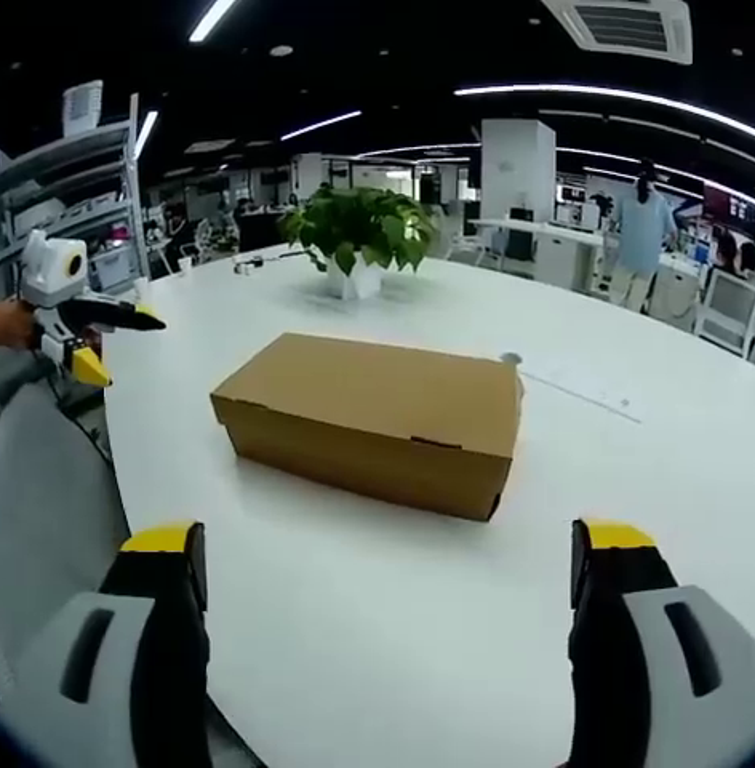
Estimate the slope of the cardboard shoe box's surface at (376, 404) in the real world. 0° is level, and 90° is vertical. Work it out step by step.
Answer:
Normal (right, down, forward): [-0.04, -0.84, -0.54]
Up: [-0.04, -0.84, -0.55]
Result: 0°.
